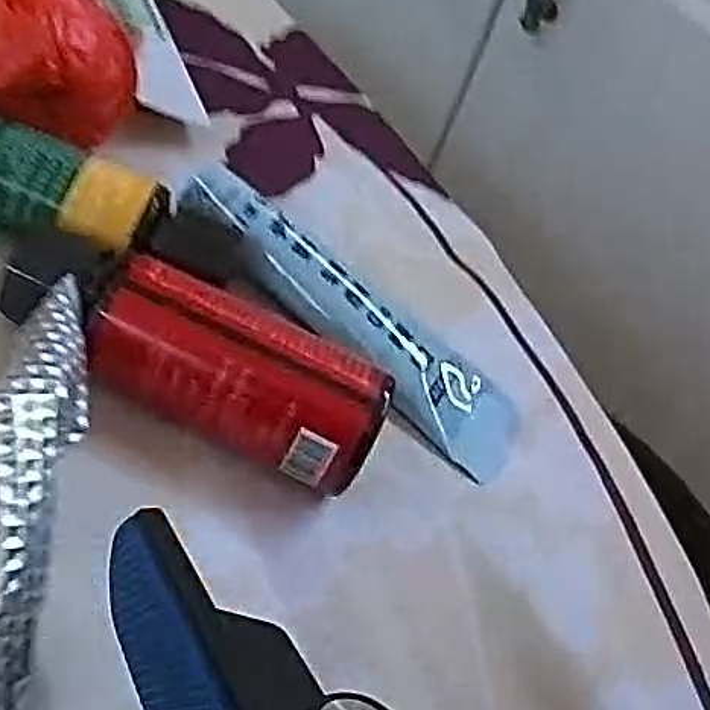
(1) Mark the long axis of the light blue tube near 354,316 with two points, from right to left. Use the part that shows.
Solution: 508,462 and 190,178
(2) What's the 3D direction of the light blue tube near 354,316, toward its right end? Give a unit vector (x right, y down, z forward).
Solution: x=0.76, y=0.65, z=0.04
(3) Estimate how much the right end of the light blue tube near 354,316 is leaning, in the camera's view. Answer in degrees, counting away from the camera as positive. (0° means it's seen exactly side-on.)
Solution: 1
